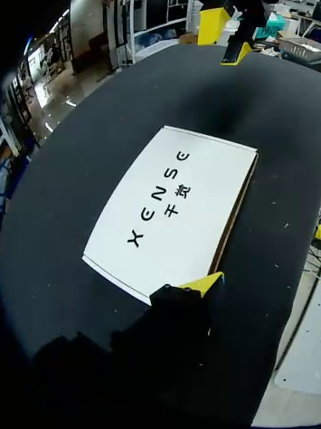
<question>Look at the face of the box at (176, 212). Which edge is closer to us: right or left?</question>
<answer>the right edge</answer>
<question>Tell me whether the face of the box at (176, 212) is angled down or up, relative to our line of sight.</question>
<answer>up</answer>
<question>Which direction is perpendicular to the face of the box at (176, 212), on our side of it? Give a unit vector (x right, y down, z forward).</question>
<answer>(-0.33, -0.42, -0.85)</answer>
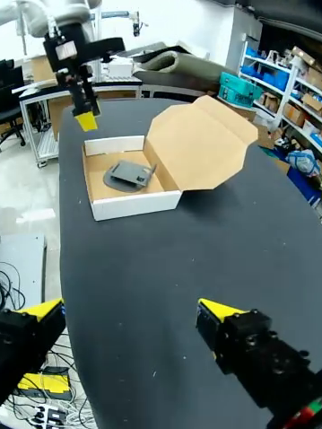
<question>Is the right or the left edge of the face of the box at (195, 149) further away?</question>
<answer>the left edge</answer>
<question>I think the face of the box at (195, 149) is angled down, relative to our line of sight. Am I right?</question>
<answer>no</answer>
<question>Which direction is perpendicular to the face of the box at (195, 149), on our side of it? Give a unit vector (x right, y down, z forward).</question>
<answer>(-0.48, -0.34, -0.81)</answer>
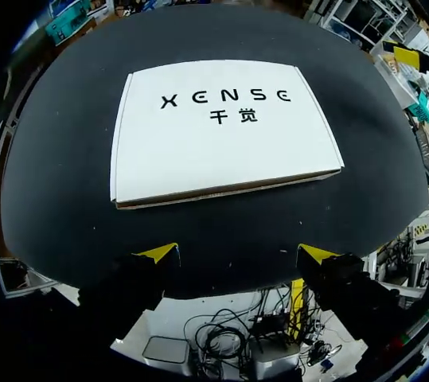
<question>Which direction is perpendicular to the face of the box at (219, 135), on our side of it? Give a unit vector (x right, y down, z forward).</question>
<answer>(0.01, -0.21, -0.98)</answer>
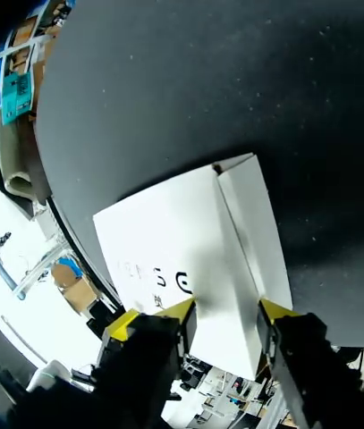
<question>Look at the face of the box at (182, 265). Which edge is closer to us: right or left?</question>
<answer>the right edge</answer>
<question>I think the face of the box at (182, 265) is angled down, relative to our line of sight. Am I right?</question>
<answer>yes</answer>
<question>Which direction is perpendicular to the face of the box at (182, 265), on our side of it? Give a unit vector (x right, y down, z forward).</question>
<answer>(-0.72, 0.21, -0.66)</answer>
